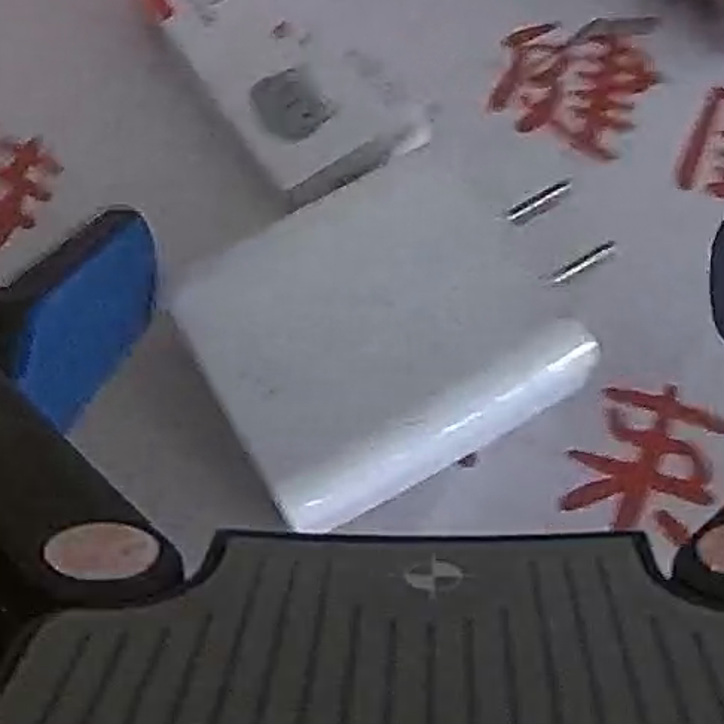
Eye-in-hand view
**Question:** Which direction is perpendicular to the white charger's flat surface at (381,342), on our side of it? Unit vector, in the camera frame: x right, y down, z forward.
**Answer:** (-0.01, -0.26, -0.96)

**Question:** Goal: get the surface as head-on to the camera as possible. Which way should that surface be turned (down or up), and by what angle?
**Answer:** Turn it down by 16°

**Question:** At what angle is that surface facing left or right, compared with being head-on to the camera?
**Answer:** 0°

